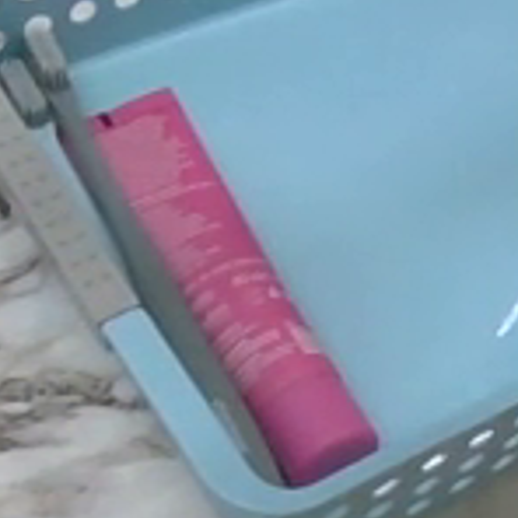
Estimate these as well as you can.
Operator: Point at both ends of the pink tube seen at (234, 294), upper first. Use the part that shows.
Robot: (119, 105) and (342, 469)
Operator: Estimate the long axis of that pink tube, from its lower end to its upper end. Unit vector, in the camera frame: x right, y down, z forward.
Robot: x=-0.41, y=-0.68, z=0.61
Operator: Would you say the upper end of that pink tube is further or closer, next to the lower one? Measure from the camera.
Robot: Further.
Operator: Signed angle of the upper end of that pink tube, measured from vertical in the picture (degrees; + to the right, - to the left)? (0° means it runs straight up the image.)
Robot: -32
